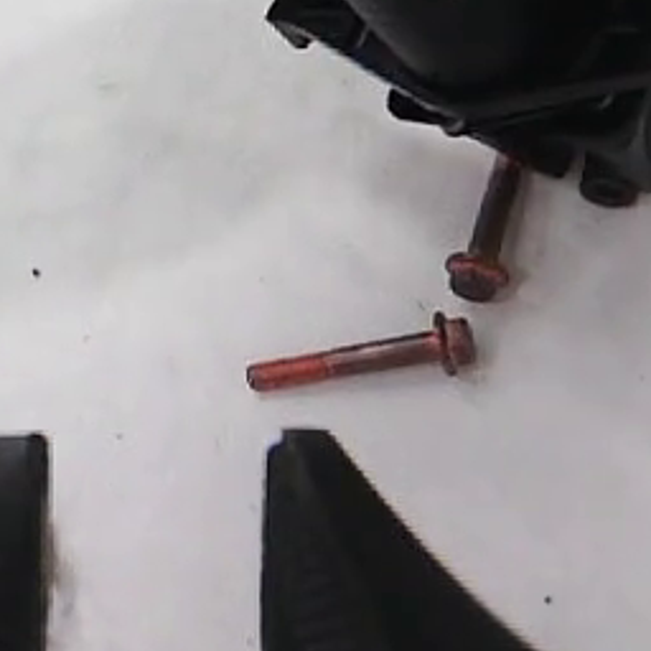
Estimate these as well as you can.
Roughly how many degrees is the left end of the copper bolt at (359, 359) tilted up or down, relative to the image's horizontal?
10 degrees down

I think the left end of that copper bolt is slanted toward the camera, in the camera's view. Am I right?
No

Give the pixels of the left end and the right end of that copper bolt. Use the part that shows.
(247, 380) and (474, 339)

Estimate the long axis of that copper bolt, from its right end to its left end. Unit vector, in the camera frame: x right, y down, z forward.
[-0.95, 0.20, 0.23]

